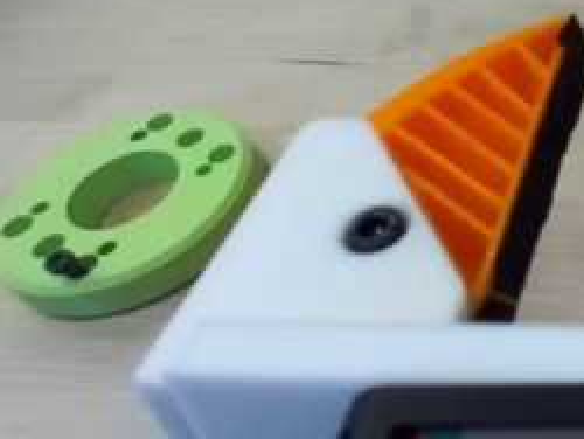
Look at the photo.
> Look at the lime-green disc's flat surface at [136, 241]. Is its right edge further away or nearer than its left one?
nearer
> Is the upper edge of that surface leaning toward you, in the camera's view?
nope
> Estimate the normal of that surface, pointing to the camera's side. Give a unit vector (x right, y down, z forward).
[-0.35, -0.61, -0.71]
